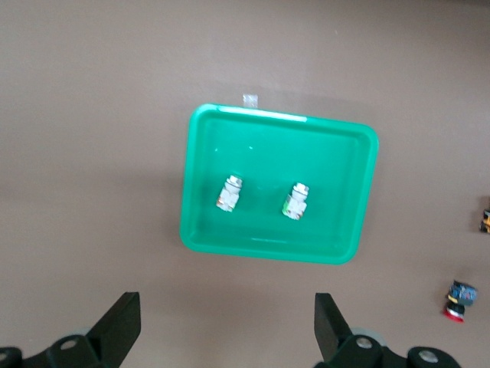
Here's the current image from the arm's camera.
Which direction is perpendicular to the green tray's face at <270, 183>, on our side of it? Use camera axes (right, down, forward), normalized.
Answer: (0.05, 0.19, -0.98)
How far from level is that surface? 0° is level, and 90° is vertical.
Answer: 0 degrees.
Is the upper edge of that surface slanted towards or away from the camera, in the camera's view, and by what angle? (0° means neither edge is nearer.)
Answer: Towards the camera by 11 degrees.
